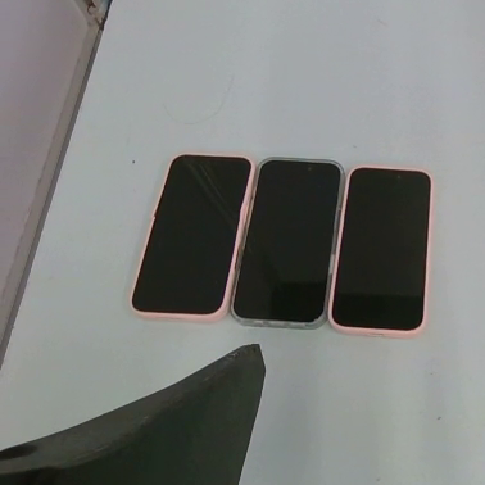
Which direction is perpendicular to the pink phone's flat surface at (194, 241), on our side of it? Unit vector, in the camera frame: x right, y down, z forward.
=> (-0.26, -0.48, -0.84)
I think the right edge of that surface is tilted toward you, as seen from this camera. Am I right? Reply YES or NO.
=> YES
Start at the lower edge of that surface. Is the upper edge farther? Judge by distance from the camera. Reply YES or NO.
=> YES
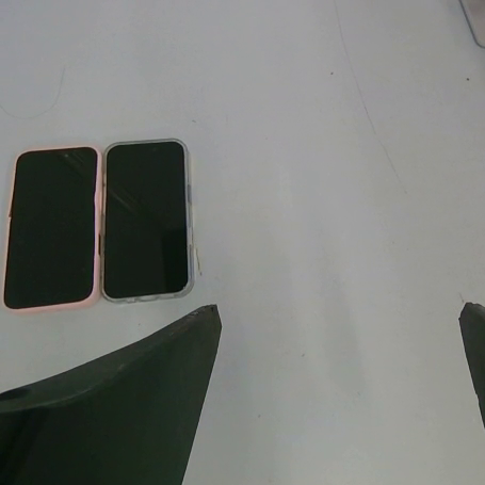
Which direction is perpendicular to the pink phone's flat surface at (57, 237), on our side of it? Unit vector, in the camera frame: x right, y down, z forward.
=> (-0.14, -0.32, -0.94)
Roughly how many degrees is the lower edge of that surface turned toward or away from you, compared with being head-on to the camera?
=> toward by 22°
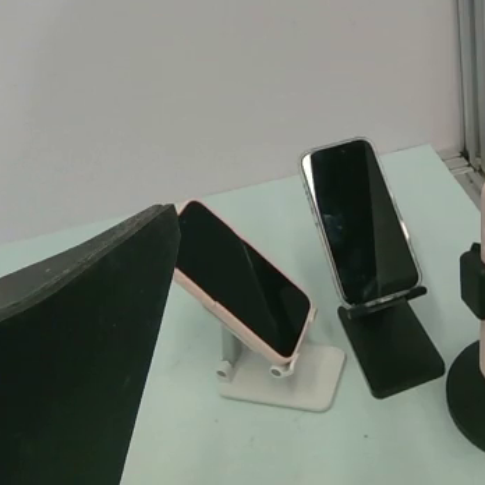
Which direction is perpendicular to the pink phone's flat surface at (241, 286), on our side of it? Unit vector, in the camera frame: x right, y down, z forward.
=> (0.61, -0.46, -0.65)
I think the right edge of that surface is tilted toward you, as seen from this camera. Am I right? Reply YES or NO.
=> NO
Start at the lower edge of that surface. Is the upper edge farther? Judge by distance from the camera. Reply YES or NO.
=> YES
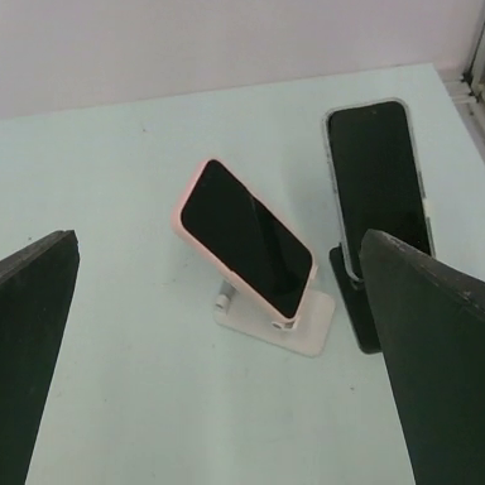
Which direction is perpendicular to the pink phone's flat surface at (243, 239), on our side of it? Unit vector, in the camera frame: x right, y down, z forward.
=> (0.72, -0.19, -0.67)
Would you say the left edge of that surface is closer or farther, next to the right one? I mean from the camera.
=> closer
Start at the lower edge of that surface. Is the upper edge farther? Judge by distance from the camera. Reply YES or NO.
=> YES
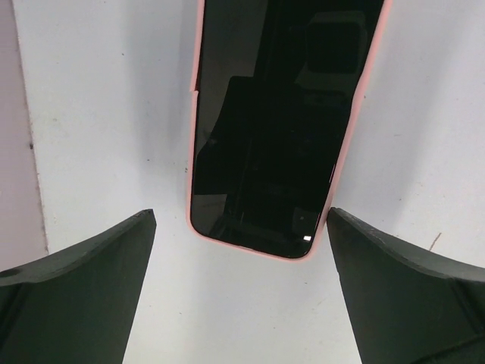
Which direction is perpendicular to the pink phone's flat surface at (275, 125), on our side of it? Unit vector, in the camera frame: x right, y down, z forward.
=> (-0.22, 0.38, -0.90)
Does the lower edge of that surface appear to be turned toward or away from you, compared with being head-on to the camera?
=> away
